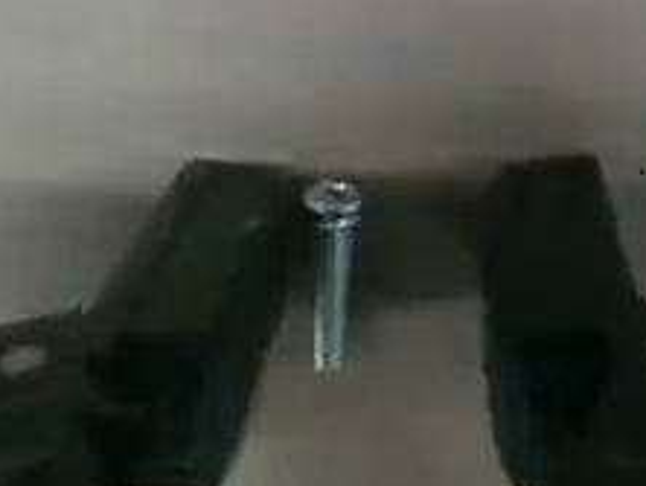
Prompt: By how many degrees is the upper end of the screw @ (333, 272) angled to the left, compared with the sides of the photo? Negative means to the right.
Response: -3

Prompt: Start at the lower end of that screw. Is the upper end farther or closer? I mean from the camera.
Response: Closer.

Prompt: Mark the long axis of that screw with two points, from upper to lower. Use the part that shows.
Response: (338, 179) and (328, 371)

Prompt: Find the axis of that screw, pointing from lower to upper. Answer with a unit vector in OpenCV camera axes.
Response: (0.03, -0.89, -0.45)

